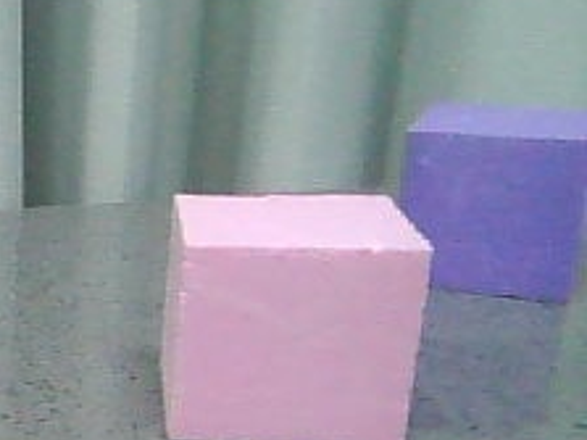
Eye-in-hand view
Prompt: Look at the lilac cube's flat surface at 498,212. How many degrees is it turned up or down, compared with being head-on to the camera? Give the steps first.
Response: Normal (right, down, forward): x=-0.22, y=0.24, z=-0.94
Result: 14 degrees down.

